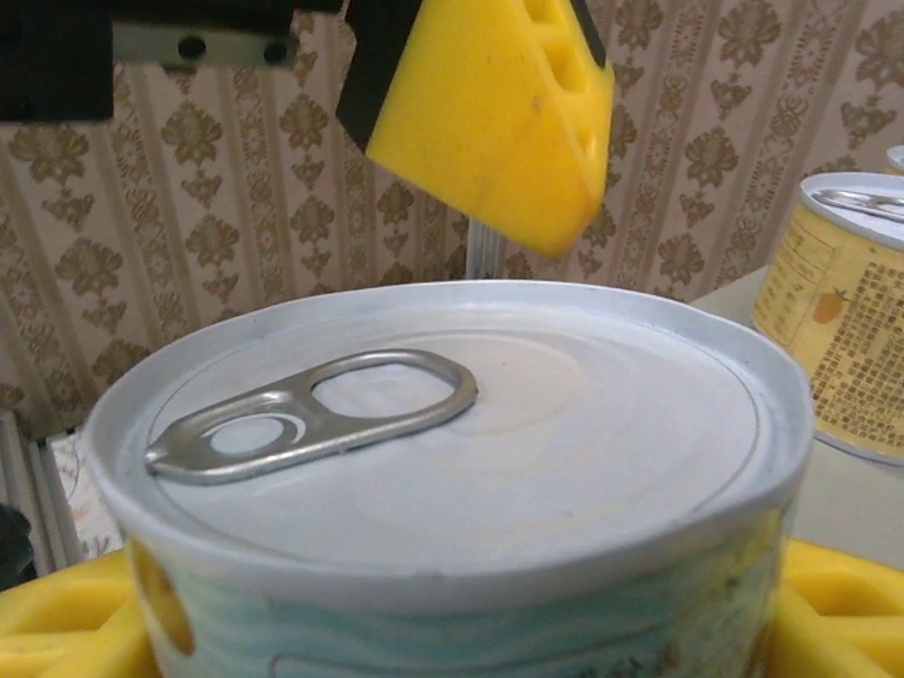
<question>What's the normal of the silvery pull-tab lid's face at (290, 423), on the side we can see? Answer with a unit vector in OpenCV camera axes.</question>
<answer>(-0.02, -0.92, -0.40)</answer>
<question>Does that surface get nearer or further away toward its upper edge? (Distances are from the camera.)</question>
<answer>Further away.</answer>
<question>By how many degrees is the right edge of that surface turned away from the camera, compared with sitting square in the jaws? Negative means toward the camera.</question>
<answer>0</answer>
